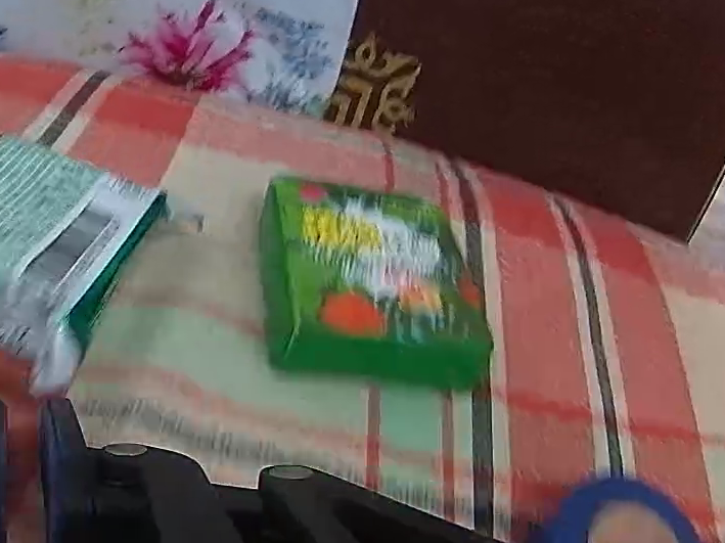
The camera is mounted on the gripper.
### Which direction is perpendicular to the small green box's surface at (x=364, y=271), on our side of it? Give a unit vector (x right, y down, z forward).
x=0.36, y=-0.70, z=-0.62

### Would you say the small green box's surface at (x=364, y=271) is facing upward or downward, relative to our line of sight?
up

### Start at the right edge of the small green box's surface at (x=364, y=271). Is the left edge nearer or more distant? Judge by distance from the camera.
nearer

